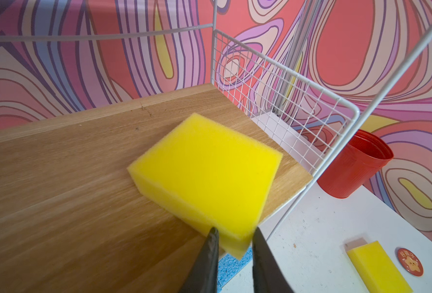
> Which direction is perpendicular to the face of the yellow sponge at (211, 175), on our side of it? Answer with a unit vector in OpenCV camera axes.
(0.01, -0.68, -0.73)
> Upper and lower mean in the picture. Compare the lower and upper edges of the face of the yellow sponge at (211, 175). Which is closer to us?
The lower edge
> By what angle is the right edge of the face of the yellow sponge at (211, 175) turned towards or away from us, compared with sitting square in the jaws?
5° away from us
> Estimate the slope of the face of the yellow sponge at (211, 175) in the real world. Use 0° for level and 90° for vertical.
2°
